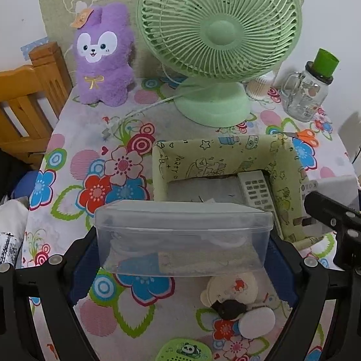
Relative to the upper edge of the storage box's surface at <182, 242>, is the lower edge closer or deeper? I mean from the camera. deeper
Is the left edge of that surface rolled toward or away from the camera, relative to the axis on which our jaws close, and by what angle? 1 degree toward the camera
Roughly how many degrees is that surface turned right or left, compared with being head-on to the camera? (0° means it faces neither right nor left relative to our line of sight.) 3 degrees right
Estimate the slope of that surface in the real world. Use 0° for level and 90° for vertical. 33 degrees
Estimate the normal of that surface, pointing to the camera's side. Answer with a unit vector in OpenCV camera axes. [0.03, 0.10, -0.99]
